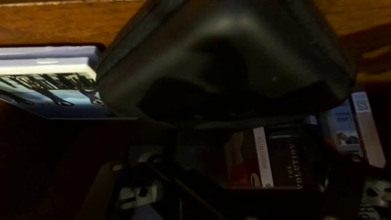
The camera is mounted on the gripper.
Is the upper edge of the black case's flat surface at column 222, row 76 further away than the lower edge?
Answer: no
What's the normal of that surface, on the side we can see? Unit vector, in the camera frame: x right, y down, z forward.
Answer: (-0.04, 0.89, -0.45)
